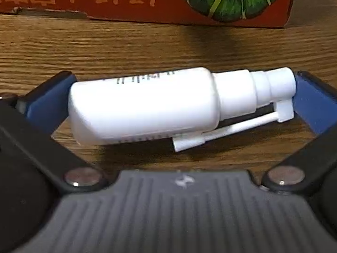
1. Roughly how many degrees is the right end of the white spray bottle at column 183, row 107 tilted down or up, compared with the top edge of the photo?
7 deg up
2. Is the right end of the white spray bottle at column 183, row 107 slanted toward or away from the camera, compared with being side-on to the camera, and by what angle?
11 deg away from the camera
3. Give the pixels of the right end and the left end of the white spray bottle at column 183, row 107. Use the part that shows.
column 297, row 89 and column 68, row 117
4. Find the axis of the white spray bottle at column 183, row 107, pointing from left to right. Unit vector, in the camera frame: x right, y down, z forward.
[0.98, -0.13, 0.12]
